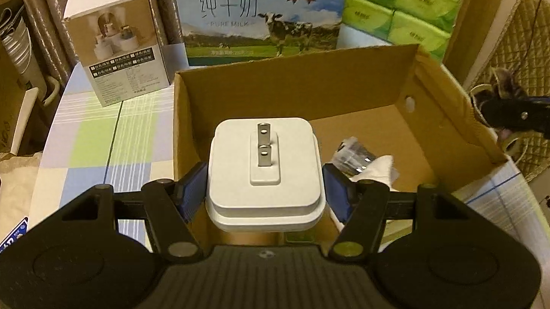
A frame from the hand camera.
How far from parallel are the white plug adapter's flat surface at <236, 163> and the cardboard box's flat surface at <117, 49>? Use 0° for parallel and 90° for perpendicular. 88 degrees.
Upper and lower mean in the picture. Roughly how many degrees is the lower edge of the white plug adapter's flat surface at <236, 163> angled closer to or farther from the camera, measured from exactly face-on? 32 degrees closer.
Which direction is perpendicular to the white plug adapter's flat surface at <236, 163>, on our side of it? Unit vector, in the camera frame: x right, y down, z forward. (0.00, -0.56, -0.83)
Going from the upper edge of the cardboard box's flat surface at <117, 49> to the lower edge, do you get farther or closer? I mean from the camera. Farther.
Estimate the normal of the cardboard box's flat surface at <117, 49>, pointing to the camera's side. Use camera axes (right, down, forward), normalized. (0.43, 0.77, -0.48)
